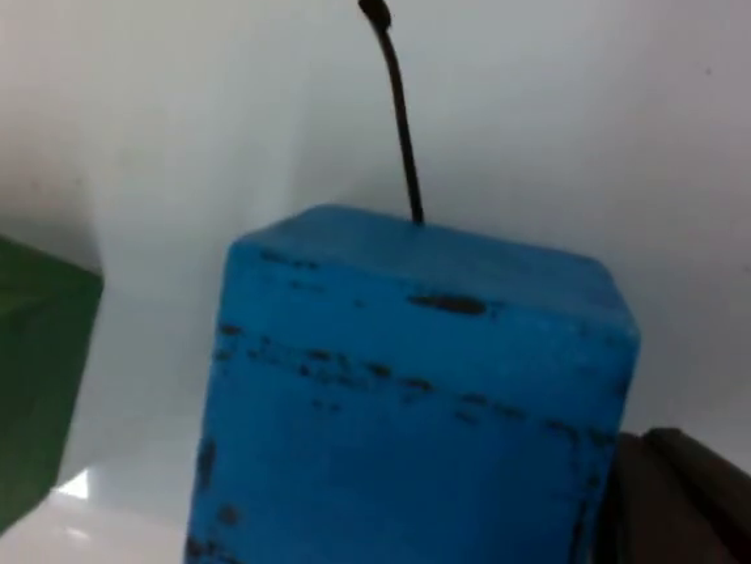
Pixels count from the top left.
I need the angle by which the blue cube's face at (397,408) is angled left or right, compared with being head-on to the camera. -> 10 degrees left
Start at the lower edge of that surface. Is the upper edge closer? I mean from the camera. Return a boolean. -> true
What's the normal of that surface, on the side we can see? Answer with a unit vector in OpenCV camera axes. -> [-0.18, 0.14, -0.97]
